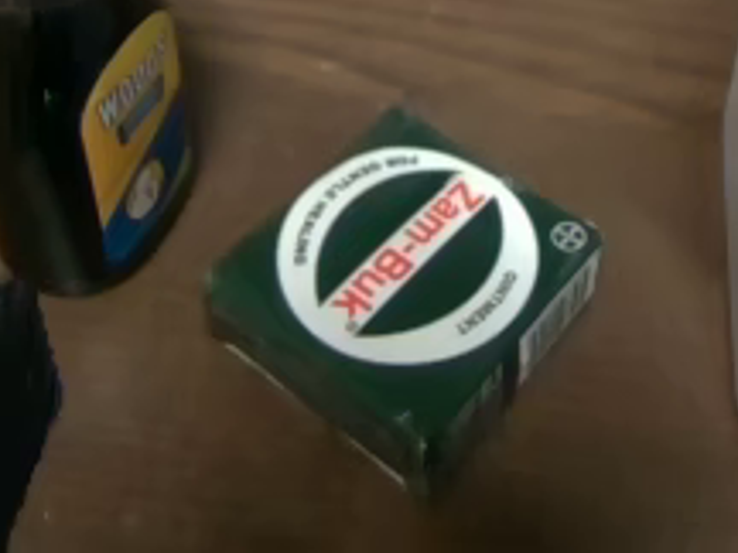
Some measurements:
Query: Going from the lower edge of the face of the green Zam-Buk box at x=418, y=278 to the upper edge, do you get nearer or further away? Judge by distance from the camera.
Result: further away
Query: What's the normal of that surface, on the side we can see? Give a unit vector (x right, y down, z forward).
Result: [-0.01, -0.55, -0.84]
